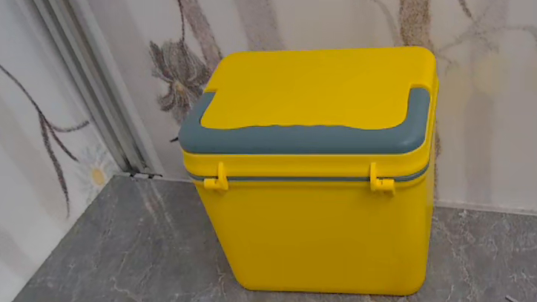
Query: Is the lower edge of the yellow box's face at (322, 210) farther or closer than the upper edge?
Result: Farther
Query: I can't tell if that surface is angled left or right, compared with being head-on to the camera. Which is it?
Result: Left
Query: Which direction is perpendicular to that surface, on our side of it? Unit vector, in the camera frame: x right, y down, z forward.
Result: x=-0.25, y=0.57, z=-0.78
